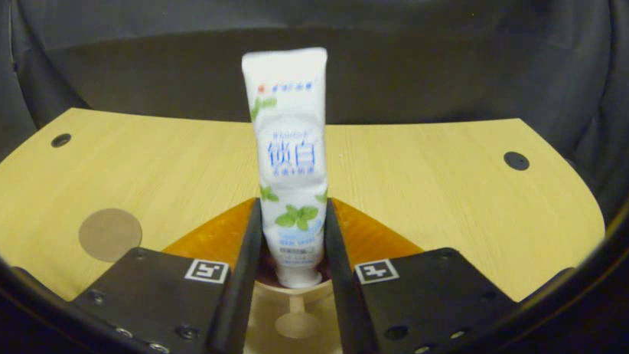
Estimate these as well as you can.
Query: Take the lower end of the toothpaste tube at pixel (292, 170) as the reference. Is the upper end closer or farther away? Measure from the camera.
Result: Closer.
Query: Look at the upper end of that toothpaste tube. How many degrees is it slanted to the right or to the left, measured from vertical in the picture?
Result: Left by 3°.
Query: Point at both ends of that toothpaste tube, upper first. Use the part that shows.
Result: (285, 49) and (299, 288)
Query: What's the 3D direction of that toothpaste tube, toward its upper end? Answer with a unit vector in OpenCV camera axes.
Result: [-0.03, -0.93, -0.35]
